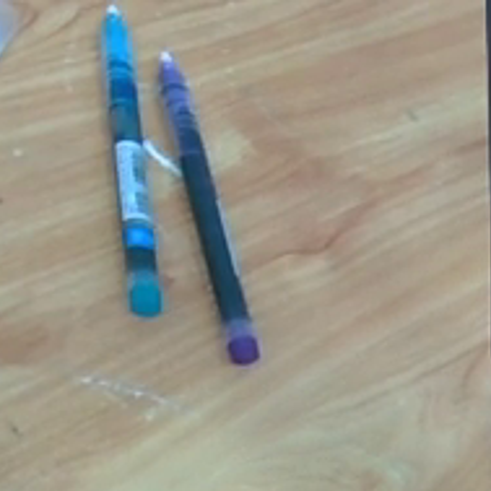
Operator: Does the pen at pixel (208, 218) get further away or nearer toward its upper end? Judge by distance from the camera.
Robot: further away
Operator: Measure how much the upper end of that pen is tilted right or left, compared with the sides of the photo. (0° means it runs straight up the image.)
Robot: 15 degrees left
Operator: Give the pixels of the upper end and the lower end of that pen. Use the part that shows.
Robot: (165, 53) and (247, 365)
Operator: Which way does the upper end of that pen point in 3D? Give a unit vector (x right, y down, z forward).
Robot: (-0.18, -0.78, 0.60)
